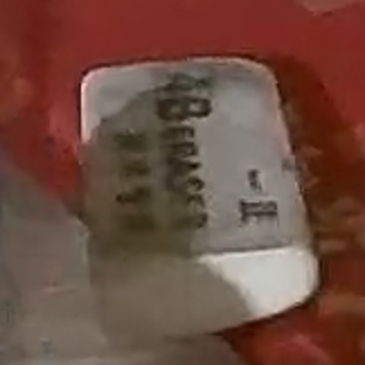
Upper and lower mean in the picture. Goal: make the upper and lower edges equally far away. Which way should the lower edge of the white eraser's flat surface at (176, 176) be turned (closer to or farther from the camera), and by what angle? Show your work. Normal (right, down, forward): x=-0.04, y=-0.75, z=-0.66
Result: Turn it 49° farther from the camera.
